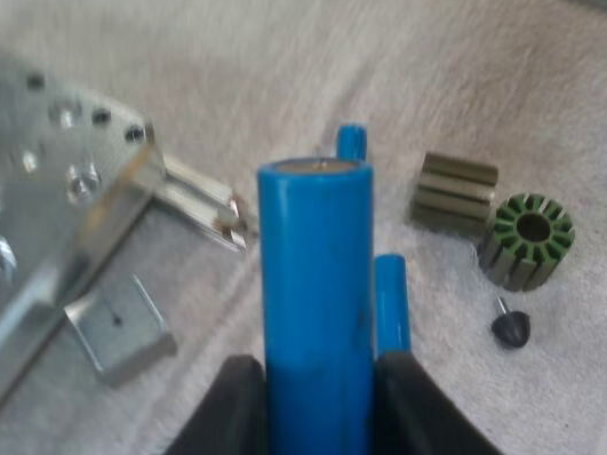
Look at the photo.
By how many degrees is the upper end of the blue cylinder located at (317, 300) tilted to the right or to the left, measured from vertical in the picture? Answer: 1 deg left.
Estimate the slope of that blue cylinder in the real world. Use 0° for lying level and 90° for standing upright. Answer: 39 deg.
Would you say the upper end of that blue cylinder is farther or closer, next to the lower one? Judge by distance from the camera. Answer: Closer.
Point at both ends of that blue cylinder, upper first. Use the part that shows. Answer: (314, 158) and (321, 454)
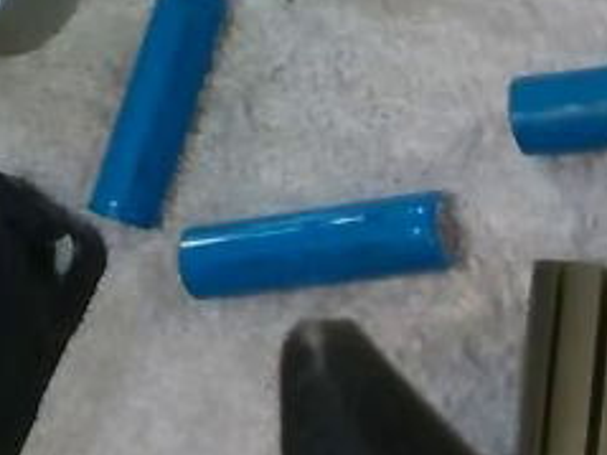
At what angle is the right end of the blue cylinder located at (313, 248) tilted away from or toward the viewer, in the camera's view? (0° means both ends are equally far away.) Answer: 21 deg toward.
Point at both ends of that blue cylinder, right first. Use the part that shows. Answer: (451, 226) and (180, 269)
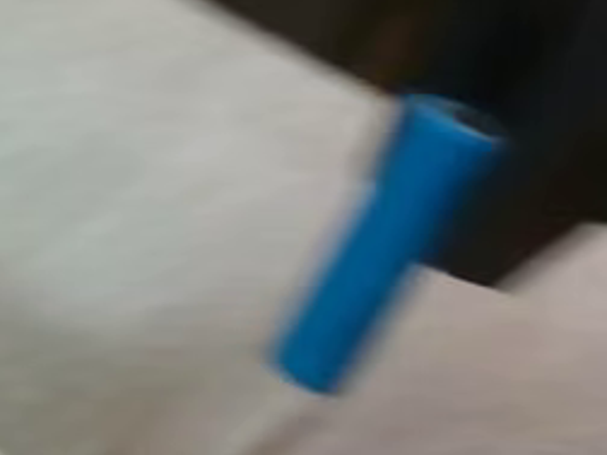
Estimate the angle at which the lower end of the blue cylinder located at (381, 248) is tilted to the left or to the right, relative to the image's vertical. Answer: 32 deg left.
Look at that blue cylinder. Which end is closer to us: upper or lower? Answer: Upper.
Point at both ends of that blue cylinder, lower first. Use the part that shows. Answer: (298, 382) and (468, 108)
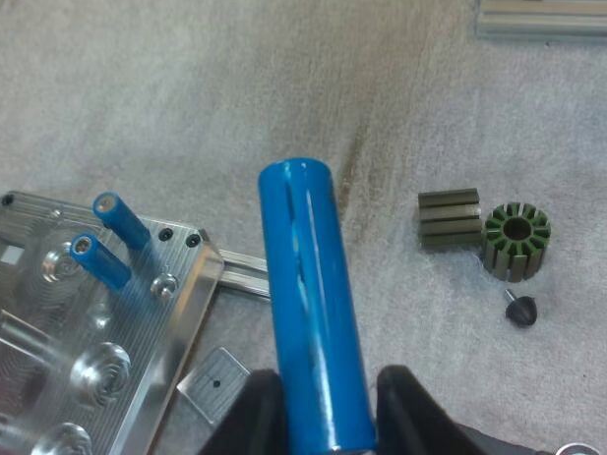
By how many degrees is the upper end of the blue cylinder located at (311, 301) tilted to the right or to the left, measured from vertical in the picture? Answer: 7 deg left.
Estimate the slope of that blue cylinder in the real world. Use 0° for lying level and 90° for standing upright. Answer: 5 deg.
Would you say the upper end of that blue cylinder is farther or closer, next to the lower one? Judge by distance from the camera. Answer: Farther.
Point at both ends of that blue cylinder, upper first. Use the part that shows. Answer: (292, 158) and (331, 454)
